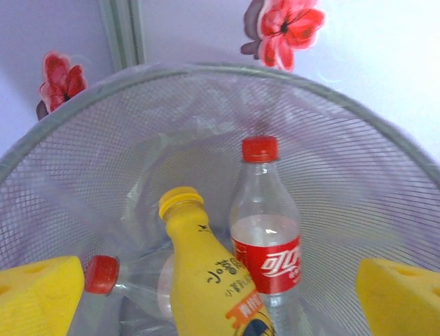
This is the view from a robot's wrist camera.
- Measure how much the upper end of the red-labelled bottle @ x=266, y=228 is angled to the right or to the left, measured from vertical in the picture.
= 8° left
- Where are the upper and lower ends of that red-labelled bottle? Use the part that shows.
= x=253, y=136 and x=282, y=335
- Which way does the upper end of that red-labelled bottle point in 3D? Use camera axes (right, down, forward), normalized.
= x=-0.15, y=-0.99, z=0.00
